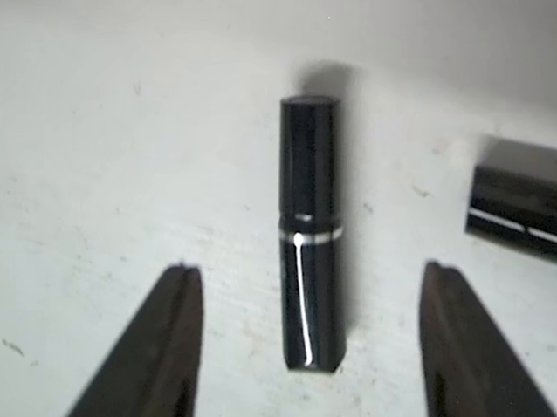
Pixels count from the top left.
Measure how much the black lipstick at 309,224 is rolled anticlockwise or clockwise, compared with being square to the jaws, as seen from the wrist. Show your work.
Ends: upper 308,97; lower 310,372
Axis, lower to upper (right, down, forward): [-0.01, -0.97, -0.23]
Fingers: [0.04, -0.74, 0.67]
Result: Anticlockwise by 1°
